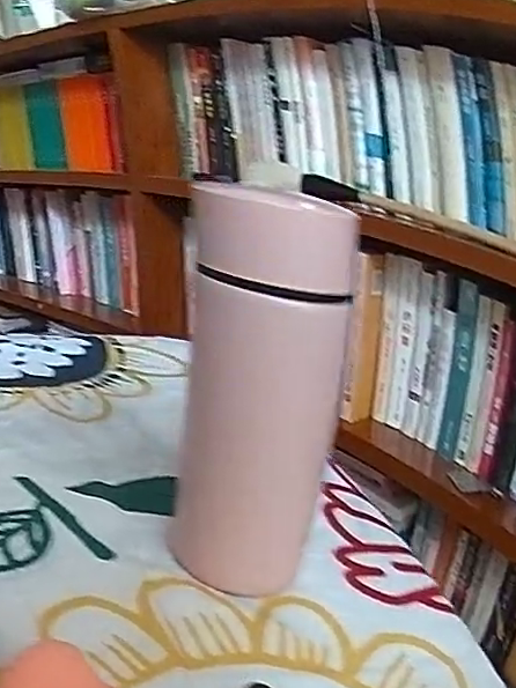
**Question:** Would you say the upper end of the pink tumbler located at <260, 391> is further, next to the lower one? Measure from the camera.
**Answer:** no

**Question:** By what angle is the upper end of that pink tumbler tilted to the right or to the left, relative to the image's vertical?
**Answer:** right by 6°

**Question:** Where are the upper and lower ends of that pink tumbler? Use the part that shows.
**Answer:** <269, 189> and <226, 591>

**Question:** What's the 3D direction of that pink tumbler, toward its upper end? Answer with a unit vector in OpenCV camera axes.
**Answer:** x=0.14, y=-0.94, z=-0.30

